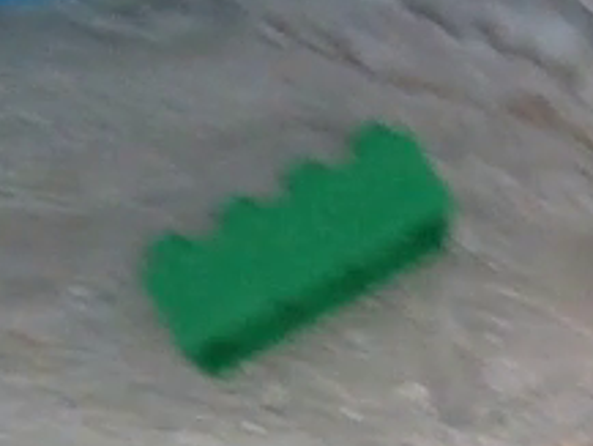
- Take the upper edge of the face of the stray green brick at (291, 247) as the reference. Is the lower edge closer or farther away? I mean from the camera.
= closer
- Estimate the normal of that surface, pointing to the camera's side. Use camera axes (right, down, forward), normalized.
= (-0.11, -0.30, -0.95)
